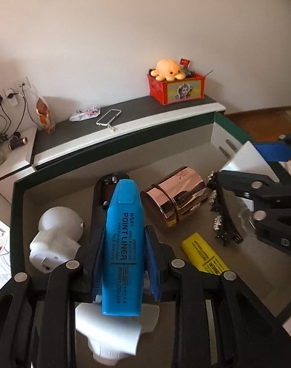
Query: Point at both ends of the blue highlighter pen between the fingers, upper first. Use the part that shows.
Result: 125,179 and 123,315
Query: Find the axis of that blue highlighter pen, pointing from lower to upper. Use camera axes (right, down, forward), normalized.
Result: (-0.06, -0.78, 0.62)
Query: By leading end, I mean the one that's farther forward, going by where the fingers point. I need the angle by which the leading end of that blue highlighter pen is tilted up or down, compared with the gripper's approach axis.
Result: 37° up.
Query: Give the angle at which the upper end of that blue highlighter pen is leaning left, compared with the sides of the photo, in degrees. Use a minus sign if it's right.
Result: -1
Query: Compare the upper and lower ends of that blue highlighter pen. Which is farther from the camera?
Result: Upper.
